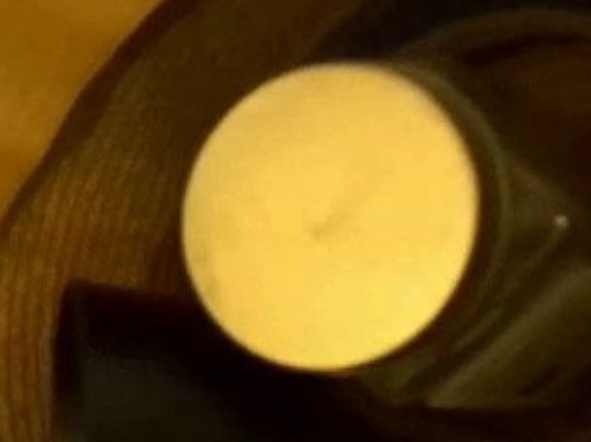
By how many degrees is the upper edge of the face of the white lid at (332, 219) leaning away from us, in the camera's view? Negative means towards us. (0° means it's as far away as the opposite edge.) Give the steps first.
Normal (right, down, forward): [-0.38, -0.03, -0.93]
Result: 2
